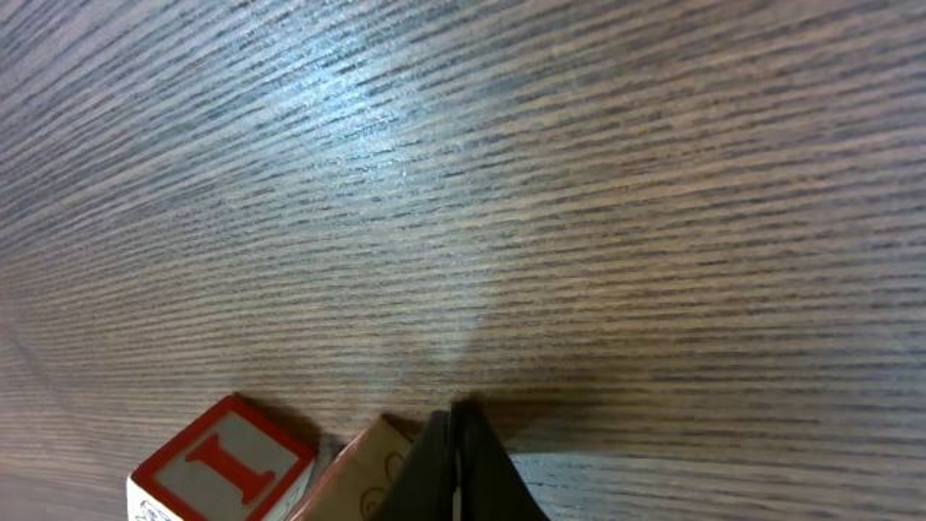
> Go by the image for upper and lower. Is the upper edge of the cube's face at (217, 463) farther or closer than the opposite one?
Farther
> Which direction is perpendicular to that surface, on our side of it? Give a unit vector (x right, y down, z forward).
[0.38, -0.75, -0.54]
